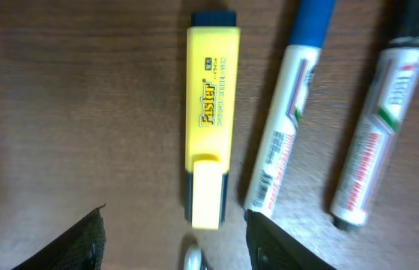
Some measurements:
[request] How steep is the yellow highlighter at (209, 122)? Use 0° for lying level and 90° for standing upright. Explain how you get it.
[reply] Ends: upper (215, 11); lower (202, 228)
Axis, lower to upper (right, down, forward): x=0.06, y=-0.97, z=-0.25
Up: x=0.06, y=0.25, z=-0.97
Result: 0°
